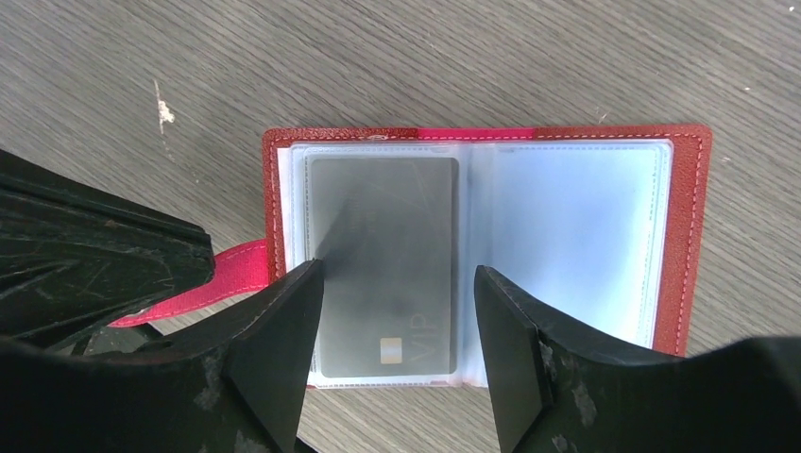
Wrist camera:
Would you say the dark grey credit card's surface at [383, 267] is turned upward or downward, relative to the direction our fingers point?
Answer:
upward
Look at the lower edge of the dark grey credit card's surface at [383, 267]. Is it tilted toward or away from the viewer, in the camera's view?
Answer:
away from the viewer
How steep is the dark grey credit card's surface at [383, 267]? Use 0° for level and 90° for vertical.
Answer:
15 degrees
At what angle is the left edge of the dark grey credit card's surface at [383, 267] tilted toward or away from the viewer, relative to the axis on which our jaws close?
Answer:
toward the viewer by 2 degrees
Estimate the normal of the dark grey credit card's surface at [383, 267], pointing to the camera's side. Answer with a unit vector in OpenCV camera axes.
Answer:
x=0.03, y=0.12, z=-0.99
